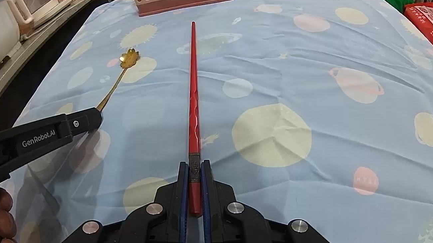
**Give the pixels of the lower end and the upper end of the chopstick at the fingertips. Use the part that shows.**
(195, 217) and (193, 21)

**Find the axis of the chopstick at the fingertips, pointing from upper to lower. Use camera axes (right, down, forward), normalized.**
x=0.08, y=0.76, z=-0.64

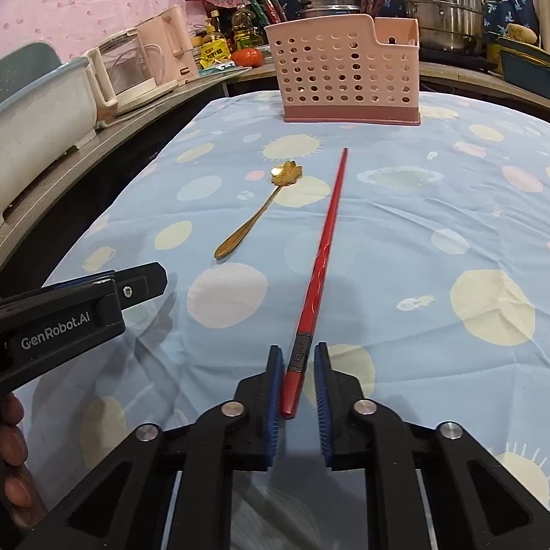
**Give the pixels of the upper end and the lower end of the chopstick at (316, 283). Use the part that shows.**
(346, 148) and (284, 418)

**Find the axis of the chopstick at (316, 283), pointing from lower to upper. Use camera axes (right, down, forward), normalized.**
x=0.26, y=-0.75, z=0.61

